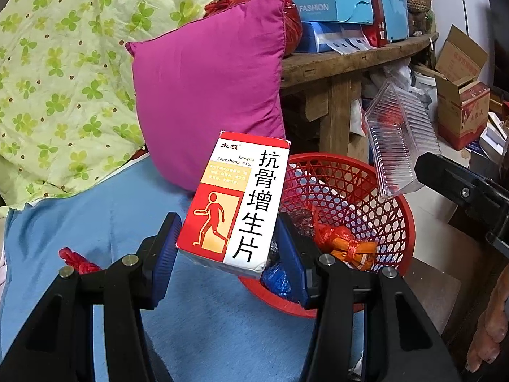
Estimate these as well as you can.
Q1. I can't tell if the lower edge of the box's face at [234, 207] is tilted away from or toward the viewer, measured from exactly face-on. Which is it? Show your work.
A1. Normal (right, down, forward): (-0.02, -0.47, -0.88)
Result: toward the viewer

